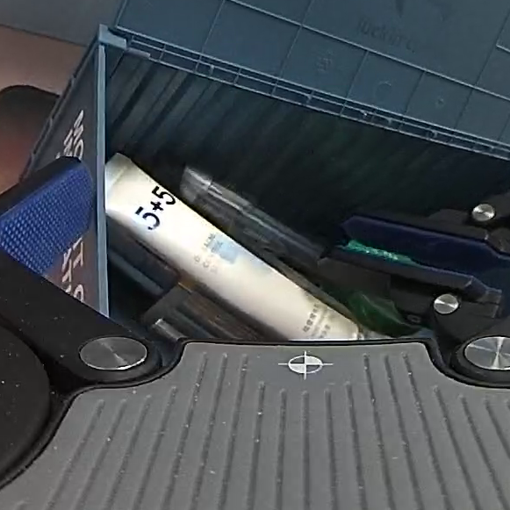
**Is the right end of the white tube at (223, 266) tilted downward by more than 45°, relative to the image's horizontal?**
no

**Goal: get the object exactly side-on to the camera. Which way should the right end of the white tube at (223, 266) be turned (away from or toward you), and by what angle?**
turn it toward me by 7°

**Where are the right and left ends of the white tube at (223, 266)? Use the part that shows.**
(353, 352) and (99, 173)

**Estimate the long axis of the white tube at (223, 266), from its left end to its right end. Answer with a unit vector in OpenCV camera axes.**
x=0.81, y=0.58, z=0.13

